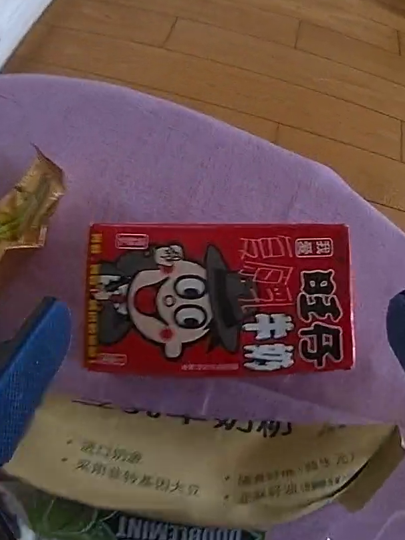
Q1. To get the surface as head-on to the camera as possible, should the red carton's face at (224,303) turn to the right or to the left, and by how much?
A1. Turn it to the left by 3 degrees

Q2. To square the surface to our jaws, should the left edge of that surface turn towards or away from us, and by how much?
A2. Turn it away from us by 4 degrees

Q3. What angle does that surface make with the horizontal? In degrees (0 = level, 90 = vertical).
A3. 8 degrees

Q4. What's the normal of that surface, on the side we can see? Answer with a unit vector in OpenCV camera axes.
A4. x=0.01, y=-0.13, z=-0.99

